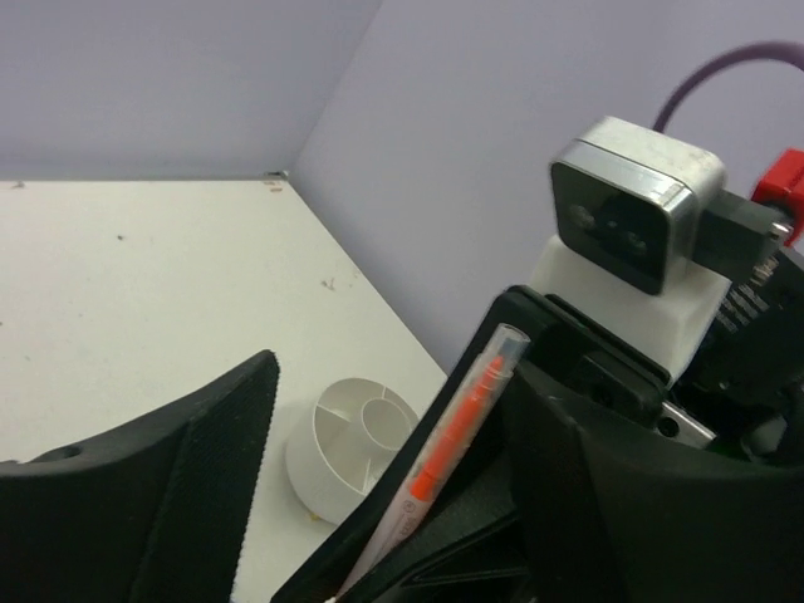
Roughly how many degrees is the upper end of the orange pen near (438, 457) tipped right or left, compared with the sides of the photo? 32 deg right
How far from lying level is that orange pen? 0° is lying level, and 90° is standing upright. 53 deg
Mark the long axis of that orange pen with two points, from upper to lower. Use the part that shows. (518, 329) and (347, 601)
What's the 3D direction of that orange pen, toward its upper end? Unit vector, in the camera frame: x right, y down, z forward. [0.54, -0.84, 0.07]
